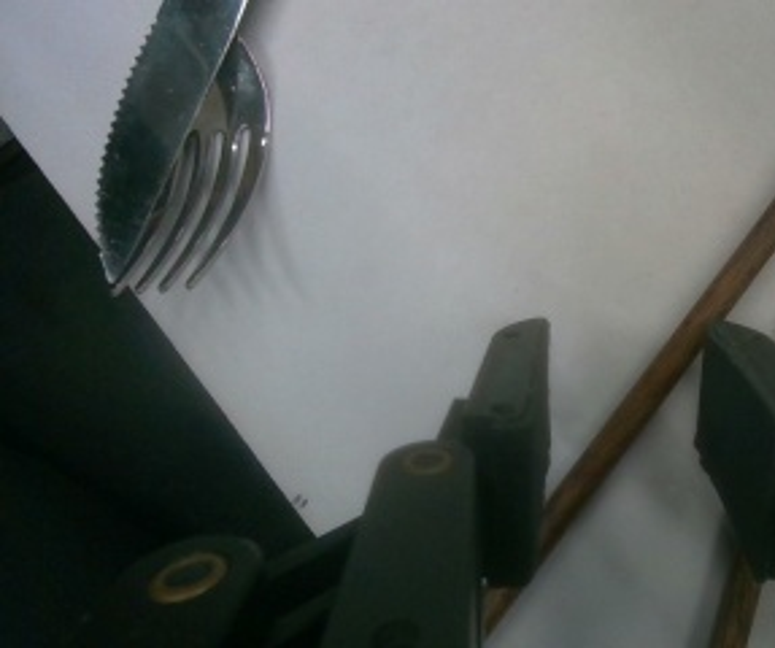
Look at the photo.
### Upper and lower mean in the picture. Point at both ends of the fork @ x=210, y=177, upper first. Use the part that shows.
x=262, y=51 and x=158, y=302

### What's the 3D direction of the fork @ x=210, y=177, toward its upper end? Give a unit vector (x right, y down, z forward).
x=0.33, y=-0.94, z=0.01

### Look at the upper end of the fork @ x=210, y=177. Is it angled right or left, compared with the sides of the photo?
Right

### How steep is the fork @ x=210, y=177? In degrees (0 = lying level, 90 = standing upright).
3°

